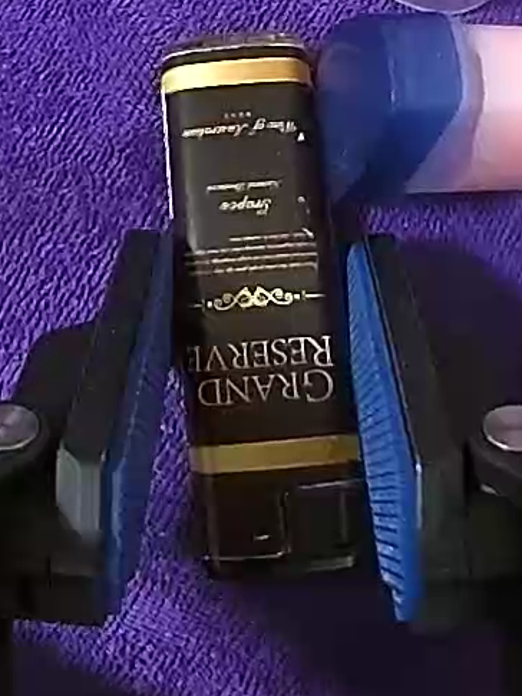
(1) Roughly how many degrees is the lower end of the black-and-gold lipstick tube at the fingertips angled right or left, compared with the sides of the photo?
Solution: right by 5 degrees
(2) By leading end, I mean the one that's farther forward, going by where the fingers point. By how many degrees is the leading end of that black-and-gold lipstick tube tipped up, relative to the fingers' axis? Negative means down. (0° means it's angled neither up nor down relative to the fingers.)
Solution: 50
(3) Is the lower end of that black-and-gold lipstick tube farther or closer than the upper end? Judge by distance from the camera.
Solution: closer
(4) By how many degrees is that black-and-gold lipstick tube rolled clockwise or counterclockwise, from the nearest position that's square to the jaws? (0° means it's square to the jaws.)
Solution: counterclockwise by 7 degrees
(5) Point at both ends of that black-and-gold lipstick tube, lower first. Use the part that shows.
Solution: column 288, row 574 and column 237, row 38
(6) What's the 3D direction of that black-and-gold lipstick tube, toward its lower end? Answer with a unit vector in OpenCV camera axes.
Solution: (0.09, 0.99, -0.08)
